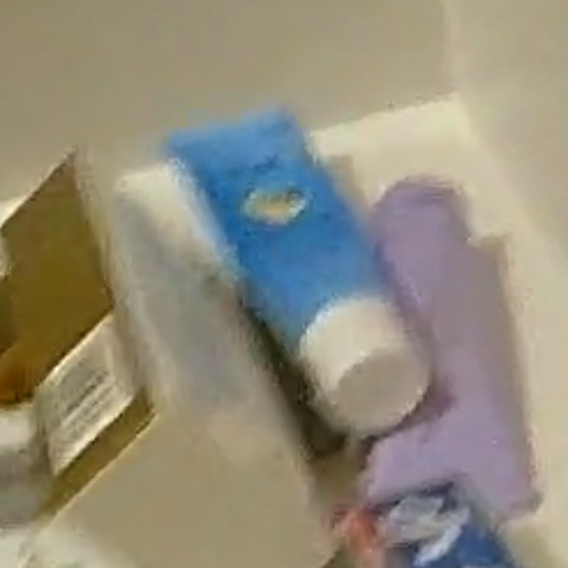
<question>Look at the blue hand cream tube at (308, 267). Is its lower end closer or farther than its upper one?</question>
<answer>closer</answer>
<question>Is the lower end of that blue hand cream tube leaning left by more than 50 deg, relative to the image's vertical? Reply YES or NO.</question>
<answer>NO</answer>
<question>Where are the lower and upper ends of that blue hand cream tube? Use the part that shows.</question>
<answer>(391, 428) and (222, 107)</answer>
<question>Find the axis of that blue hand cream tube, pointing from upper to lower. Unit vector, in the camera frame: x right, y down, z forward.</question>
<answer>[0.26, 0.52, -0.81]</answer>
